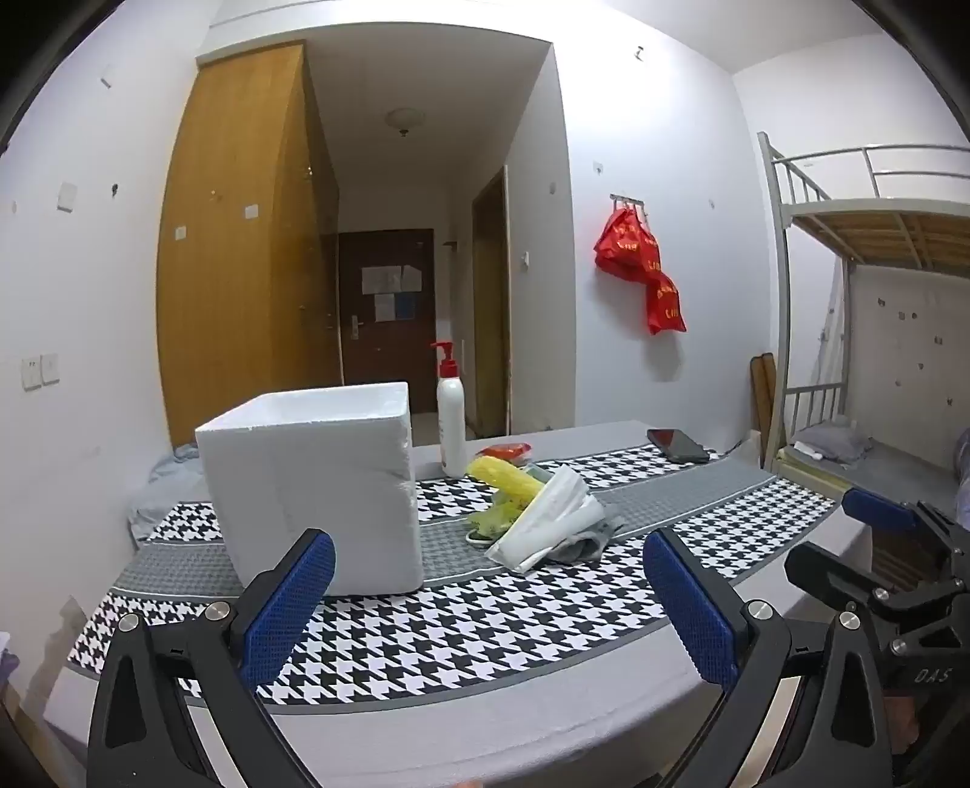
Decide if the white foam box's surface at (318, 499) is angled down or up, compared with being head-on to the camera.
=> Down
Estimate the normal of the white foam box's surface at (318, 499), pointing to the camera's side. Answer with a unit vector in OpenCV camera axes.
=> (0.16, 0.17, -0.97)
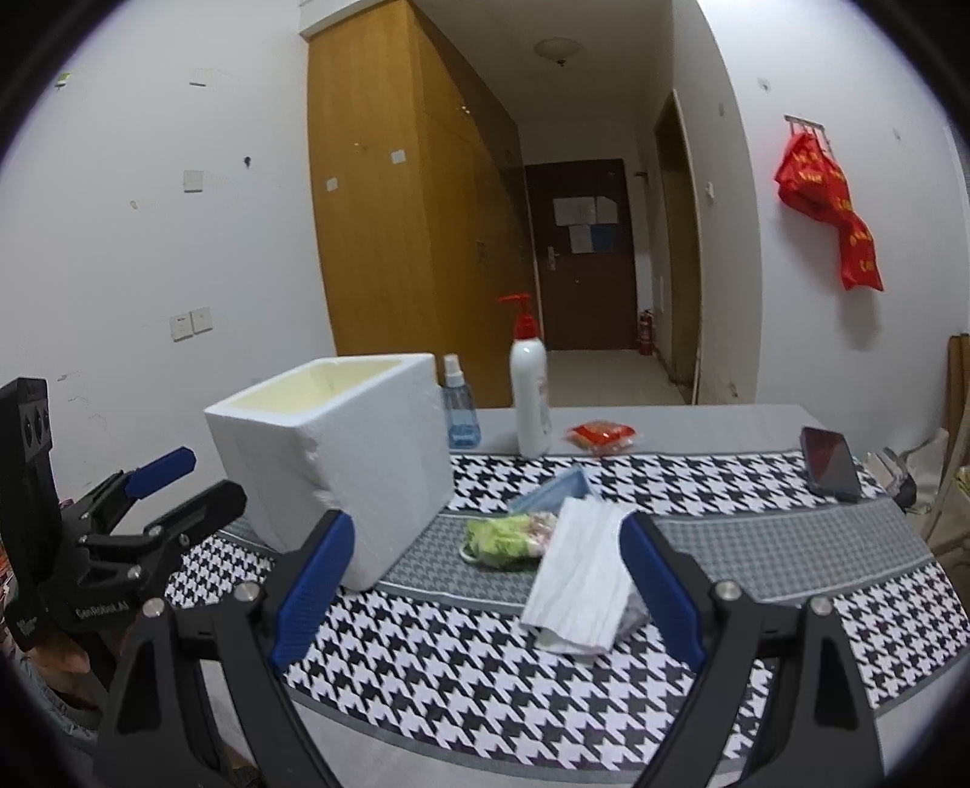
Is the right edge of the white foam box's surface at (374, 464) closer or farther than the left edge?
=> Farther
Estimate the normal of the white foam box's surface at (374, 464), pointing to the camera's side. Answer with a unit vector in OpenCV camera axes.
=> (0.90, 0.04, -0.43)
